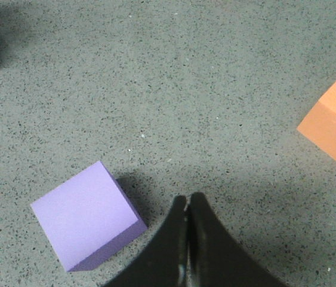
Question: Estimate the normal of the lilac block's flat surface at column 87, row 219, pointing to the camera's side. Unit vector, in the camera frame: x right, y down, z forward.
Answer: (-0.06, -0.36, -0.93)

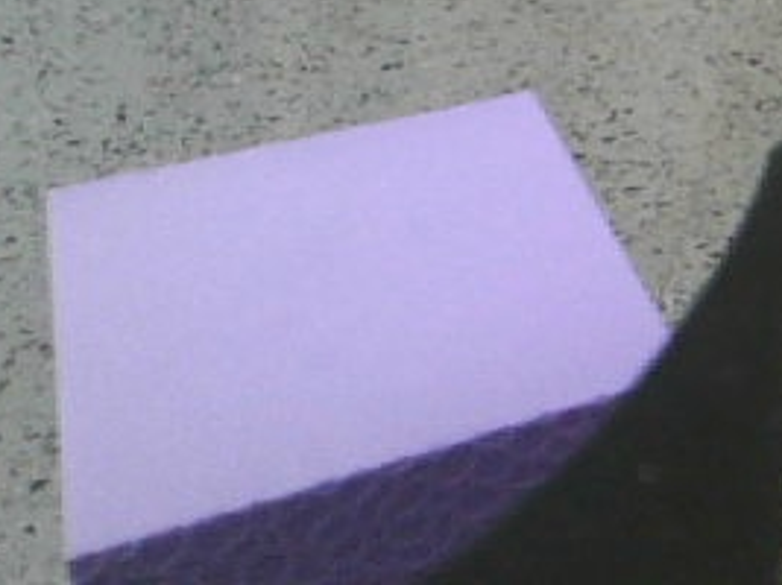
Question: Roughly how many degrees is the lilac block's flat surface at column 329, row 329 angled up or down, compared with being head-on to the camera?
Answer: Up by 49°.

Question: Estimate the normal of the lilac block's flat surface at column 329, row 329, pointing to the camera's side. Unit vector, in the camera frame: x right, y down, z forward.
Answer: (-0.08, -0.77, -0.64)

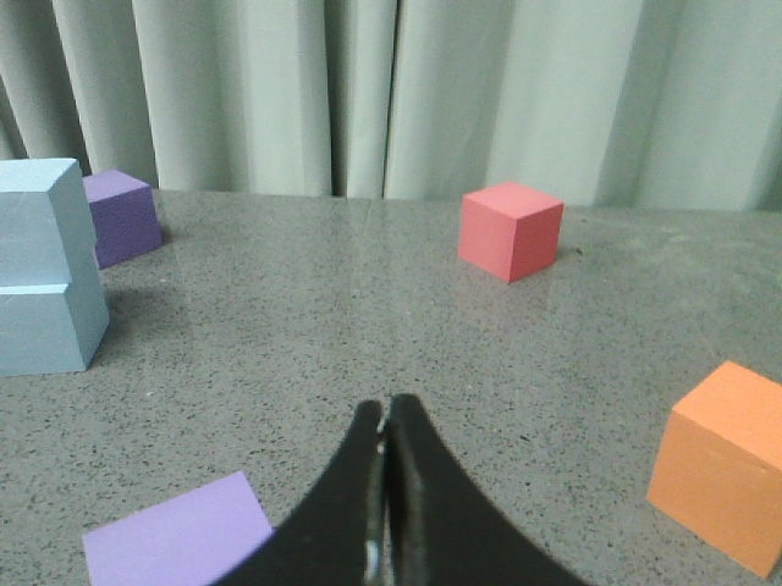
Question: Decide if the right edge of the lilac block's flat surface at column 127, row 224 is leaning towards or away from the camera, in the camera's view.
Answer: Away.

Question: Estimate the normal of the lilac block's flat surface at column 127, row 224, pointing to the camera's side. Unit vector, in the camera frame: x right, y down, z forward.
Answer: (0.77, 0.32, -0.55)

